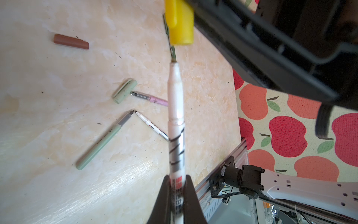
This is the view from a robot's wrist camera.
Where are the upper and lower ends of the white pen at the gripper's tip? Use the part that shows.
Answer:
x=175, y=62 and x=178, y=223
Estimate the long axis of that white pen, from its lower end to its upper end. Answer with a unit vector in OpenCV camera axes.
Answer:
x=-0.02, y=-0.98, z=-0.19
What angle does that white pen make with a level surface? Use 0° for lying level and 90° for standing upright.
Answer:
11 deg
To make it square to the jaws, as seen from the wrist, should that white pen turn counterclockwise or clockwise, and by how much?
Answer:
turn it 1 deg clockwise
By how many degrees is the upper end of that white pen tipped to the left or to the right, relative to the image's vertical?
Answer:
1 deg to the left
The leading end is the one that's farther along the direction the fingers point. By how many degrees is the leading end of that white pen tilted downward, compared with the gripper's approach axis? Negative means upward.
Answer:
-73
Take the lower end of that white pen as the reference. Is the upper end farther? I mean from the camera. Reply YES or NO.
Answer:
NO
